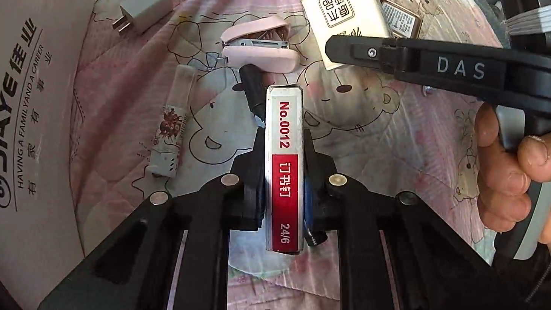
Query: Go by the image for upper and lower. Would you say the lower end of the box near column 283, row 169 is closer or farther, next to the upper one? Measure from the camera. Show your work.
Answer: Ends: lower column 284, row 252; upper column 282, row 85
Axis, upper to lower (right, down, forward): x=0.01, y=1.00, z=0.08
Result: Farther.
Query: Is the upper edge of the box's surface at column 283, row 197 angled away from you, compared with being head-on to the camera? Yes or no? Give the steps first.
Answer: Normal (right, down, forward): x=-0.06, y=0.11, z=-0.99
Result: No.
